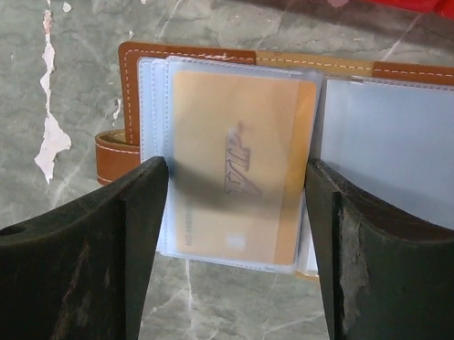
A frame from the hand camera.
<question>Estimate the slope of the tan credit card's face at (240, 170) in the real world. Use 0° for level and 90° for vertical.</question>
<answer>3°</answer>
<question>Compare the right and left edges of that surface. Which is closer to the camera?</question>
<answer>right</answer>
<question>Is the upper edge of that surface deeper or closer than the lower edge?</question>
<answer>closer</answer>
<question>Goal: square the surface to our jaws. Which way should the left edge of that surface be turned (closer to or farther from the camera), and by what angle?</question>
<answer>turn it 8° closer to the camera</answer>
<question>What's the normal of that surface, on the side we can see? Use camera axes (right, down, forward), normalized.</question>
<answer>[-0.20, 0.45, -0.87]</answer>
